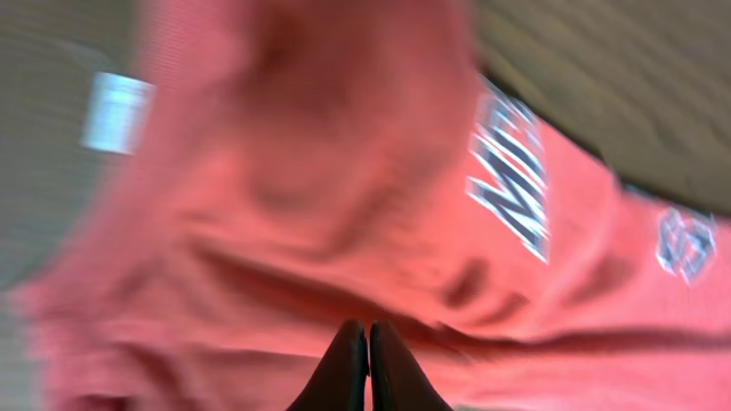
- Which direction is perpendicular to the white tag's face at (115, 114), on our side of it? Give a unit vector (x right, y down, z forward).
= (0.22, 0.25, -0.94)
